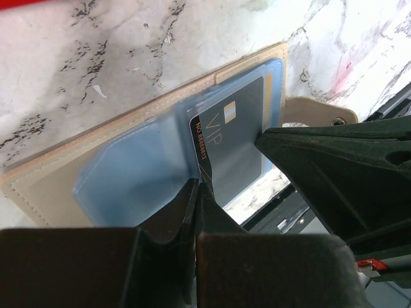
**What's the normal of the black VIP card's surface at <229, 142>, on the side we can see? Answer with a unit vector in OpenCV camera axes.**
x=0.59, y=0.45, z=-0.67

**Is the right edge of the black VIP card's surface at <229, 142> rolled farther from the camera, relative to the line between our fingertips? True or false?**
true

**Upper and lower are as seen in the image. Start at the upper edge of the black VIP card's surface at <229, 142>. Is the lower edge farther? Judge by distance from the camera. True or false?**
true

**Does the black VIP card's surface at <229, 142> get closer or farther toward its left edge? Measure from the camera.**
closer

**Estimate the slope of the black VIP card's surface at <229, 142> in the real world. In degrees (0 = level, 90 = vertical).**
3°

